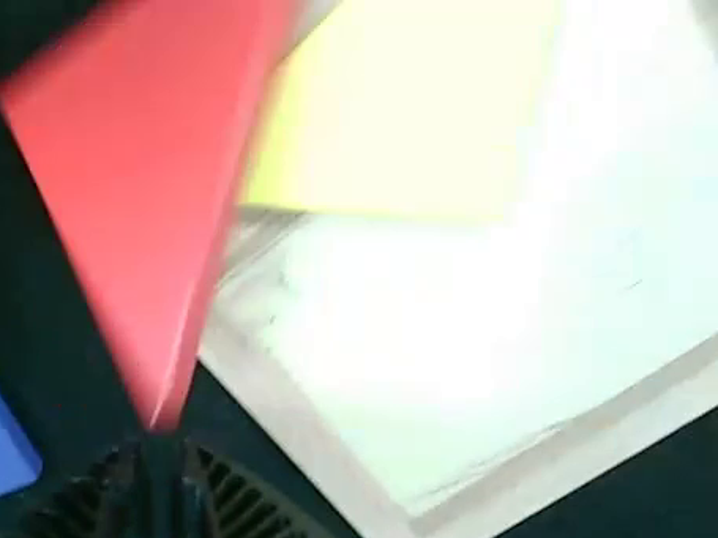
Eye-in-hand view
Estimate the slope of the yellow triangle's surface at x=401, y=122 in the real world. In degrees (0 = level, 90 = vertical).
3 degrees

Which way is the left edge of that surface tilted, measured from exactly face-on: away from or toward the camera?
Toward

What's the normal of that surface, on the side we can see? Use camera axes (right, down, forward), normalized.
[0.17, 0.24, -0.96]

